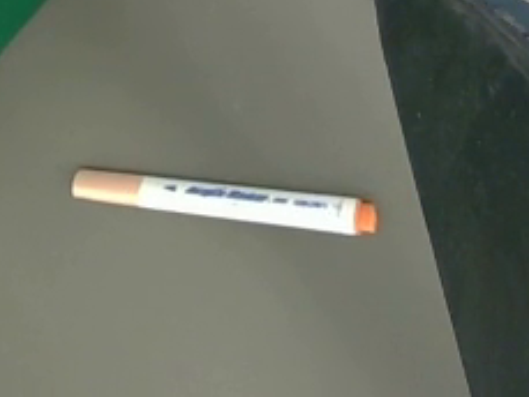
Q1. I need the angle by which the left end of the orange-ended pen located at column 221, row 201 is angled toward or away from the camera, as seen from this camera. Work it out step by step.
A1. Ends: left column 72, row 183; right column 377, row 220
Axis, right to left (right, down, forward): x=-0.97, y=-0.08, z=0.24
Result: Away by 17°.

